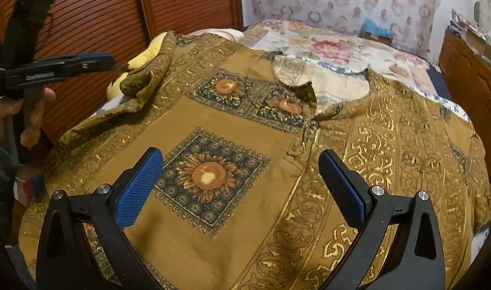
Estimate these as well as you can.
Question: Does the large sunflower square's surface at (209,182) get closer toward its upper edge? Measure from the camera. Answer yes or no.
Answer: no

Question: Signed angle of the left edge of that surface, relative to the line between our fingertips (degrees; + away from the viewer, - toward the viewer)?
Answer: 5

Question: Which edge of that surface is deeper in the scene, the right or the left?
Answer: left

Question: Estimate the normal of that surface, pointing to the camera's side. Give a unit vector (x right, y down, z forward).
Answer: (-0.07, -0.61, -0.79)

